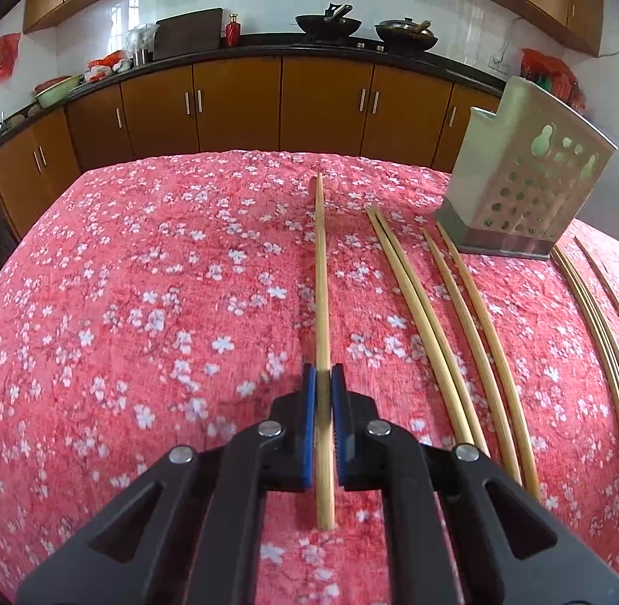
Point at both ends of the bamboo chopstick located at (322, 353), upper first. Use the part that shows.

(319, 173) and (326, 530)

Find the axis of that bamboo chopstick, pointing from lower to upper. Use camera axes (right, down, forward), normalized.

[0.01, -0.78, 0.63]

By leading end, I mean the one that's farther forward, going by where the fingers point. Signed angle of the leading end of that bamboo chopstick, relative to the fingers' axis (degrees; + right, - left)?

-1

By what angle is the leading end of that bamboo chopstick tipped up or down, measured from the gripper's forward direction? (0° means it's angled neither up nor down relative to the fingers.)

Up by 36 degrees.

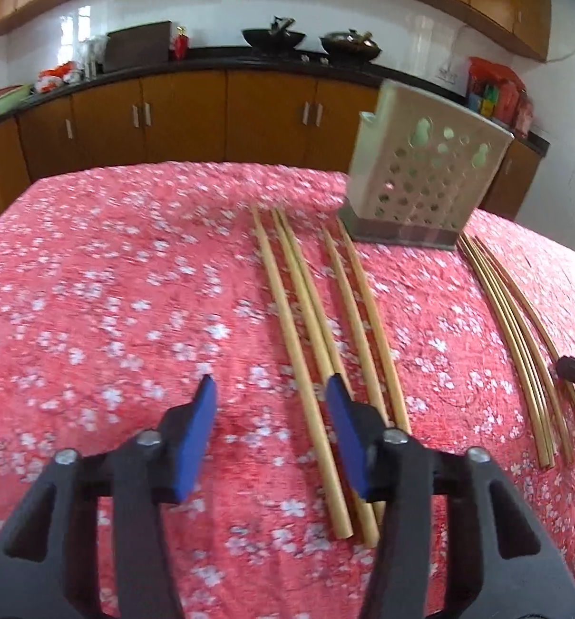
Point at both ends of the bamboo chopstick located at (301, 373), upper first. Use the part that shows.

(253, 206) and (345, 538)

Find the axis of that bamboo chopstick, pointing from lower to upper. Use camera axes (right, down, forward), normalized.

[-0.22, -0.75, 0.62]

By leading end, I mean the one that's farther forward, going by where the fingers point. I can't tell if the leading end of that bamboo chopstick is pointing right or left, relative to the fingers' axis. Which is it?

Left.

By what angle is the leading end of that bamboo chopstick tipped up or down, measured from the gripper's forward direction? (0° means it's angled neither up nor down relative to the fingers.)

Up by 35 degrees.

